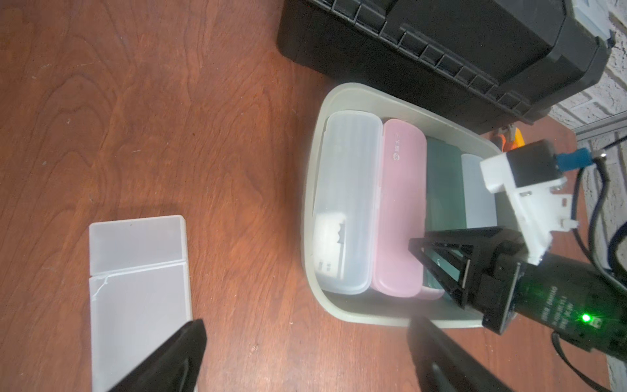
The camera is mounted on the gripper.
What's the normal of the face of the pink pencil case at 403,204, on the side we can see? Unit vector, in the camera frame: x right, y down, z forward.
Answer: (0.28, -0.21, -0.94)
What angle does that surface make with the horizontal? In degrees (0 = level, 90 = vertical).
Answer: 6 degrees
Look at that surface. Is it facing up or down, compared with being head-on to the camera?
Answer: up
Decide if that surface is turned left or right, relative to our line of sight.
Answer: right
